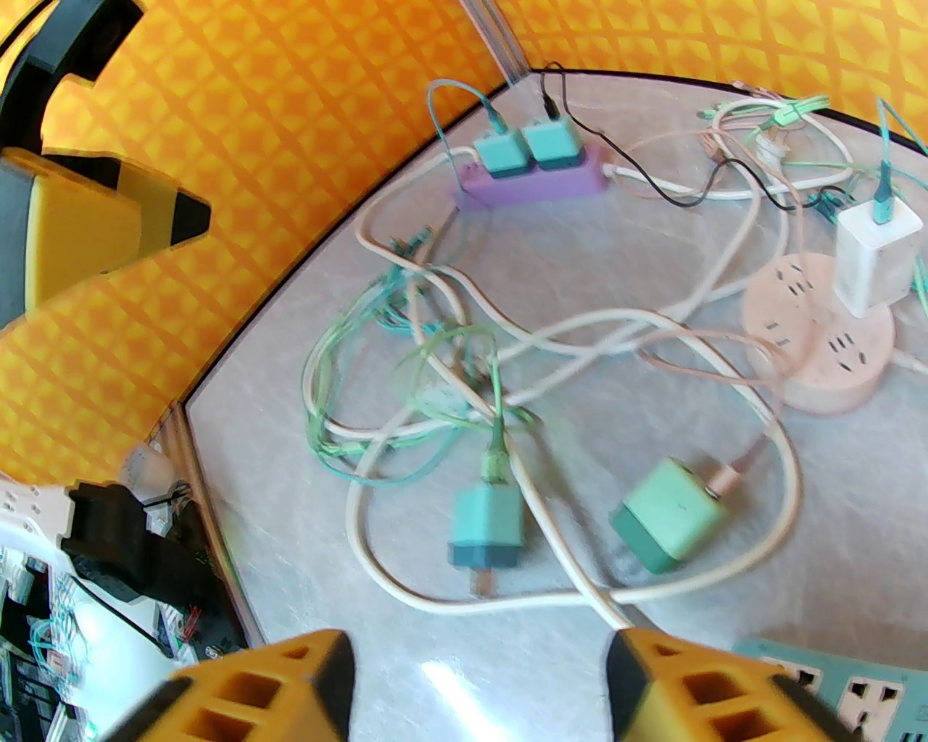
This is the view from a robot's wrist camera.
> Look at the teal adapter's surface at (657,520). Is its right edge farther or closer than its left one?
closer
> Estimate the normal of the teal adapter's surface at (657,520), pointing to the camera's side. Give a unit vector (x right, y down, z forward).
x=-0.70, y=-0.26, z=-0.66
